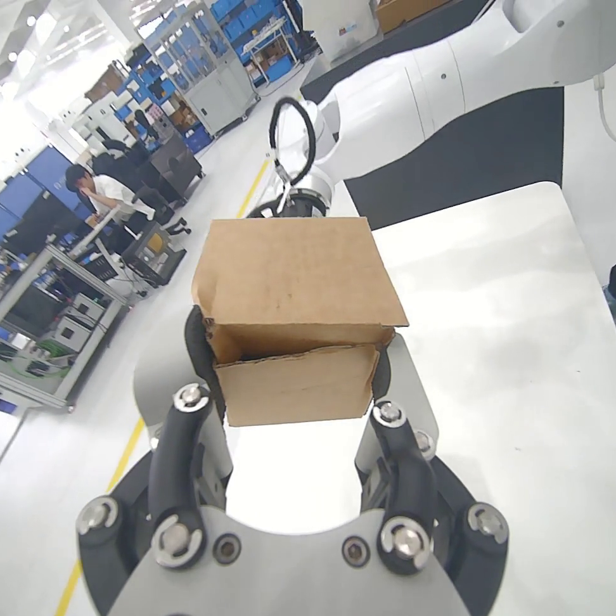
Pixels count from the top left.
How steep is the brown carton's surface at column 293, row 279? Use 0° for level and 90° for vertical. 32°.
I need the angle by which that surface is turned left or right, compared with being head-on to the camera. 0°.
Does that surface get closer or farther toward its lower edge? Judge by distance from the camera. Closer.
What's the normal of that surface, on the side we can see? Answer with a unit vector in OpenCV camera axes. x=0.03, y=-0.73, z=-0.68
